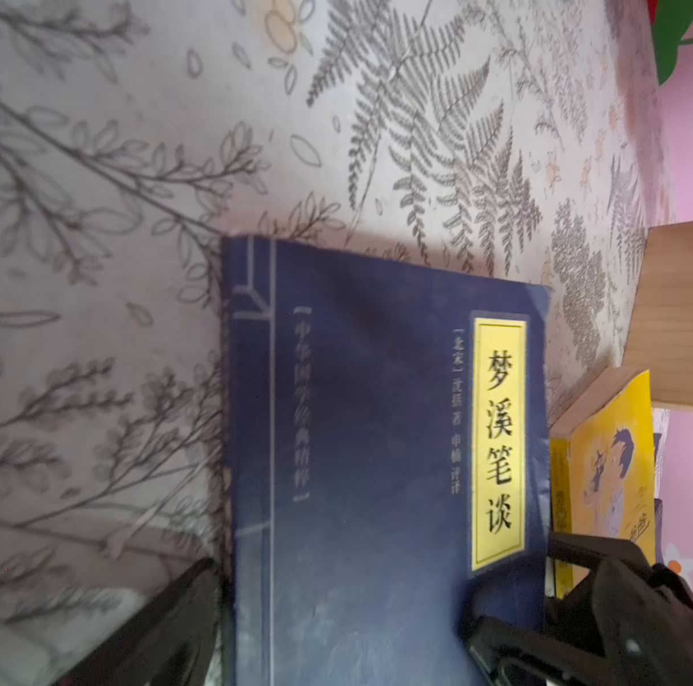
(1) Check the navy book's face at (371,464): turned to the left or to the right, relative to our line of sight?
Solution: right
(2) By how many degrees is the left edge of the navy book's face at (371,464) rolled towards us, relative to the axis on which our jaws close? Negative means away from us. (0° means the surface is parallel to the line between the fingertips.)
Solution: 39
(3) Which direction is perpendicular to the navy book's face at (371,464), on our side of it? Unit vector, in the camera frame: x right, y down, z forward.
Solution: x=0.51, y=0.01, z=-0.86
